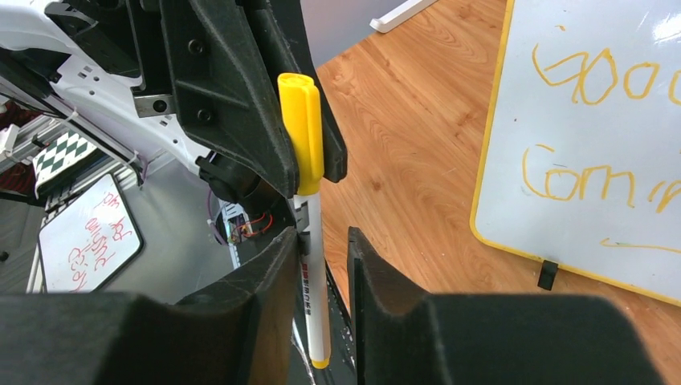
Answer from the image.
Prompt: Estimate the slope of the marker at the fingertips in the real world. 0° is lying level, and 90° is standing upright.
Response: 55°

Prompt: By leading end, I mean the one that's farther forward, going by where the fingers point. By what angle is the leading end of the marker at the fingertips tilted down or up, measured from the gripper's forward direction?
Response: 67° up

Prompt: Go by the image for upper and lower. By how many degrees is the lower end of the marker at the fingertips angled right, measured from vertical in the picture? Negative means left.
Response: 4

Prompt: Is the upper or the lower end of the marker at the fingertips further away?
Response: lower

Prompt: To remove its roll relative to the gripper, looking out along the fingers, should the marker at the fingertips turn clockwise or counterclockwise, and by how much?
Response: turn it 2° clockwise

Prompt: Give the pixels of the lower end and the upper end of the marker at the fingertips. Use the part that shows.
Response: [321, 368] and [301, 72]

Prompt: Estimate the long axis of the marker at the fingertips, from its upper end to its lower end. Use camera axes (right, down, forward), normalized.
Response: (0.02, 0.89, 0.45)

